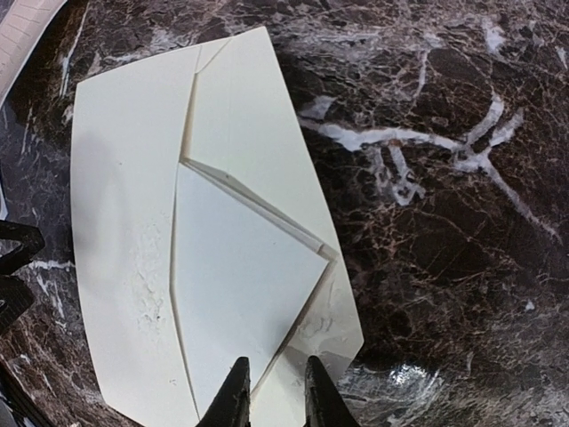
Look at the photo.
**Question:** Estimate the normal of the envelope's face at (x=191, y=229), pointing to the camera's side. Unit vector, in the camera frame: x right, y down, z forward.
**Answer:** (-0.34, 0.07, -0.94)

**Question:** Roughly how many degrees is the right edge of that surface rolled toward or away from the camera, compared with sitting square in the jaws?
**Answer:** 21° toward

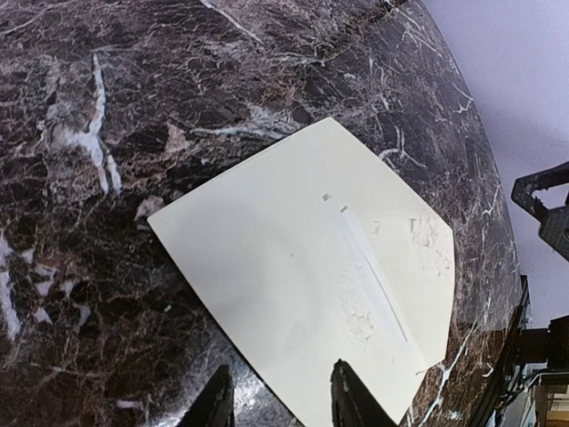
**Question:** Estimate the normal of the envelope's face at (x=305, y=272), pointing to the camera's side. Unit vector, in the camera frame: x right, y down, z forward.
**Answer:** (0.56, -0.17, -0.81)

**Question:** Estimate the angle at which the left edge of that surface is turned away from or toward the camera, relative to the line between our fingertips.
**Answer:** 33° toward

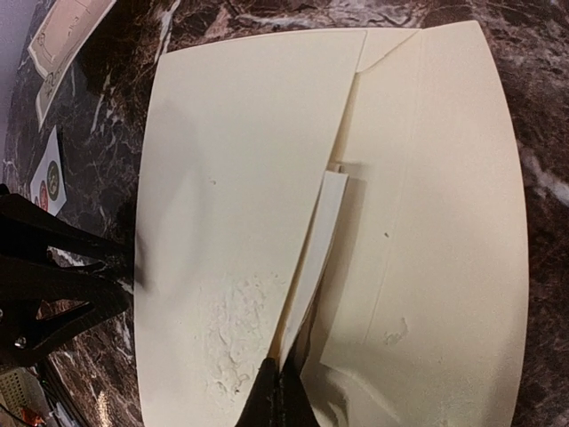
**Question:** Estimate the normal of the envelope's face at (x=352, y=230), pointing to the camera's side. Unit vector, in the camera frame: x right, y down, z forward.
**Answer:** (-0.50, 0.04, -0.86)

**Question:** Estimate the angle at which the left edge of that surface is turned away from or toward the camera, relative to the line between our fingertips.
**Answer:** 31° away

